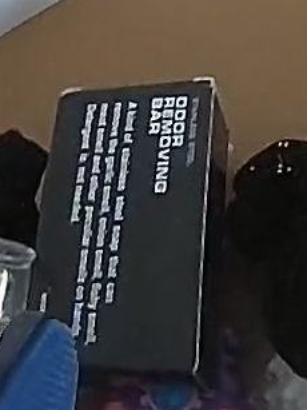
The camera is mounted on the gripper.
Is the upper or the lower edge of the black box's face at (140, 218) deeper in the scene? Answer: the upper edge
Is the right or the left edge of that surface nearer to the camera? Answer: the right edge
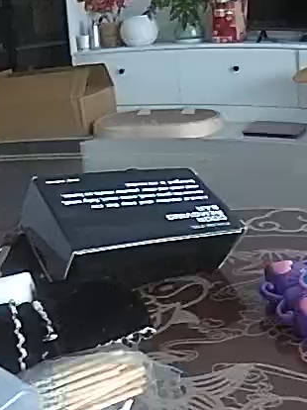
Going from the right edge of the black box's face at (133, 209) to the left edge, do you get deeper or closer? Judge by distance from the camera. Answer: closer
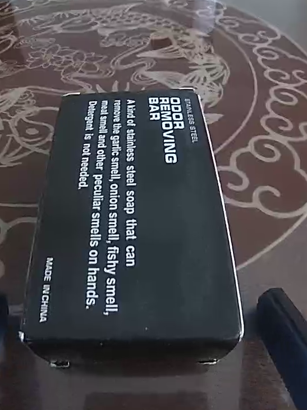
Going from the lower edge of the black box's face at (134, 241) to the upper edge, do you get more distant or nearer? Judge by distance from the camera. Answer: more distant
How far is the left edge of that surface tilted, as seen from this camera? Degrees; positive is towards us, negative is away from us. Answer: -3
